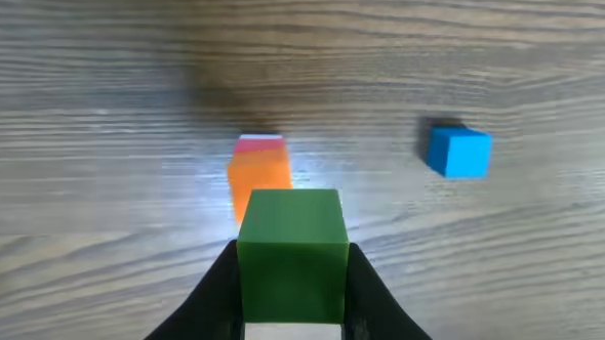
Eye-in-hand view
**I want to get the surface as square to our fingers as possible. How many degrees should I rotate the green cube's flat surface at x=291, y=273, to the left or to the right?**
0 degrees

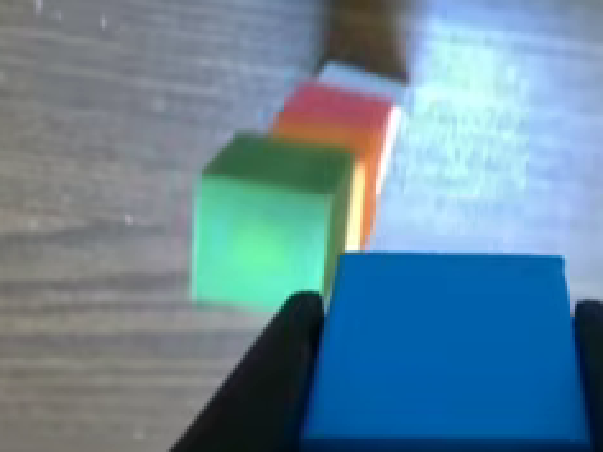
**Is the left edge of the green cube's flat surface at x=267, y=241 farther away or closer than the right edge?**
farther away

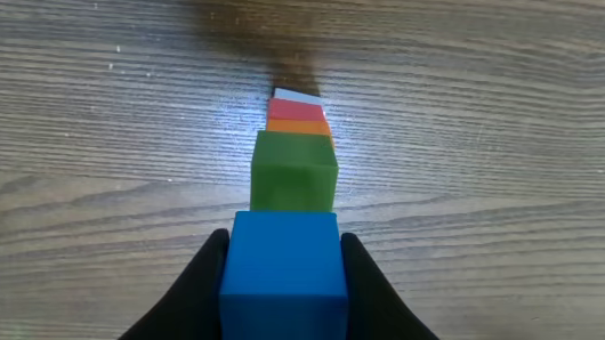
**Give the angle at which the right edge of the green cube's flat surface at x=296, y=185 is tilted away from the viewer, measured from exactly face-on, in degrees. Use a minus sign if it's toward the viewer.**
0

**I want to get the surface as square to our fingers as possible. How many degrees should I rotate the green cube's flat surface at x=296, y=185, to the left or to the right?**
turn it 1 degree to the right

